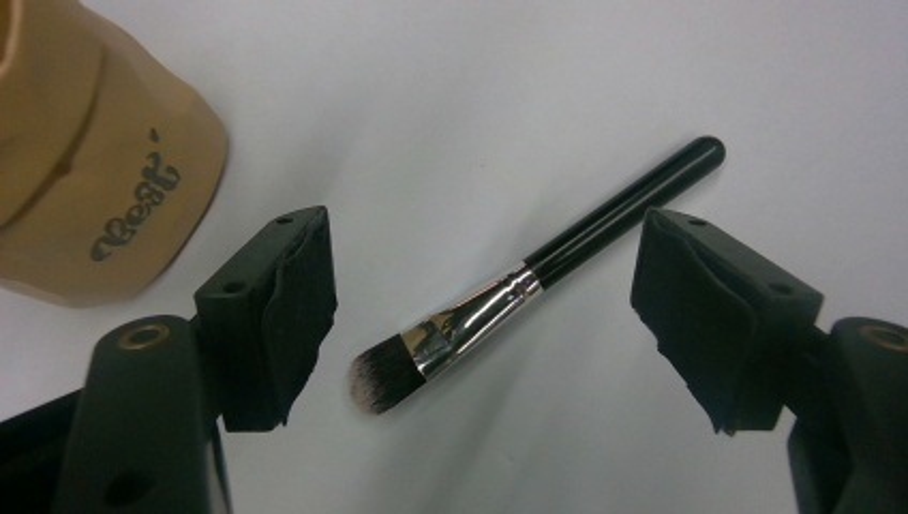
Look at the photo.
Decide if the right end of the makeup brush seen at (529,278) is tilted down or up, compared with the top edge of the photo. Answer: Up
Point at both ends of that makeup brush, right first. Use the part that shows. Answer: (720,141) and (355,401)
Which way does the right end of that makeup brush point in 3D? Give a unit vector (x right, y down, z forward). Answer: [0.82, -0.58, 0.03]
